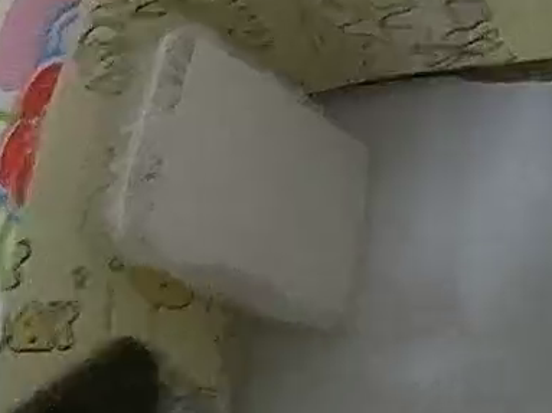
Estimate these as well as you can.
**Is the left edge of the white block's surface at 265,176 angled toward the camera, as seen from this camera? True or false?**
True

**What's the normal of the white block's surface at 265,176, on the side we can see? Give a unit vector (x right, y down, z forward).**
(0.74, -0.05, -0.67)

